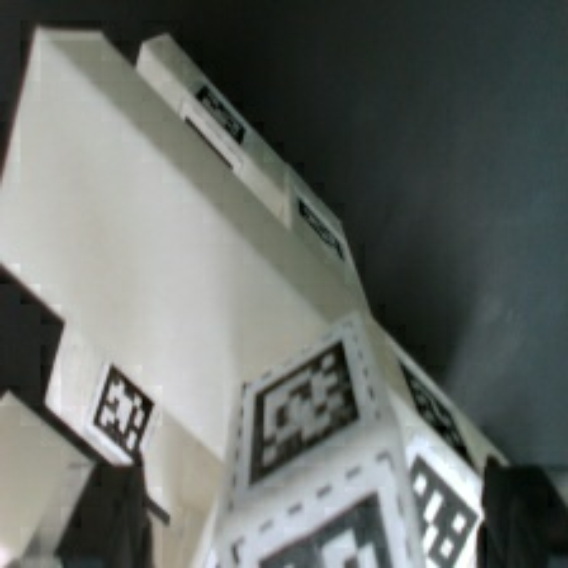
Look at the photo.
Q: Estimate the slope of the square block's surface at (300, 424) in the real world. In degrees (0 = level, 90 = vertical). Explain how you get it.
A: Normal (right, down, forward): [-0.37, -0.88, -0.29]
Up: [0.02, 0.31, -0.95]
Result: 90 degrees
